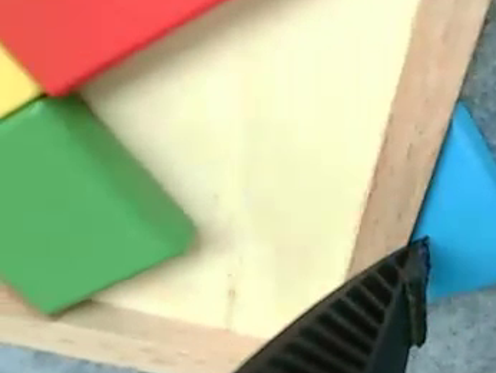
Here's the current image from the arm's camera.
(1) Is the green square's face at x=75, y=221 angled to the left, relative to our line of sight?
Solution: Yes
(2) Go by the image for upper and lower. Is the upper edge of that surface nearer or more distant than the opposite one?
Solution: Nearer
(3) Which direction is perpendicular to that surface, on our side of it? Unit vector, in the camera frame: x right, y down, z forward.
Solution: (-0.28, 0.53, -0.80)
